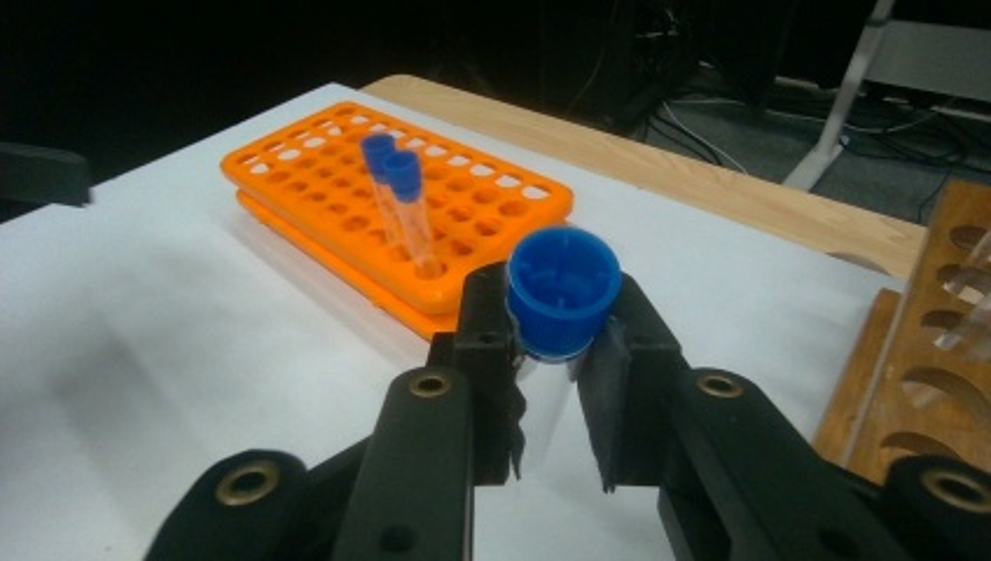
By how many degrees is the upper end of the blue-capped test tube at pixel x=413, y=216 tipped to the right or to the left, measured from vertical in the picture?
Left by 14°
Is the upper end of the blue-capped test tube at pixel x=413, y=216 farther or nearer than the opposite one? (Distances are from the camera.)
Nearer
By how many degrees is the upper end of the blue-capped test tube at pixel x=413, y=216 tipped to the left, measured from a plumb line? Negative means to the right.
1
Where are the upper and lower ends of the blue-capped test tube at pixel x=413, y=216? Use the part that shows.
x=397, y=151 and x=428, y=278
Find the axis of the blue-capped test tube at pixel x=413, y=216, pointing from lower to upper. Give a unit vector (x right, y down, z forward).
[-0.07, -0.68, -0.73]
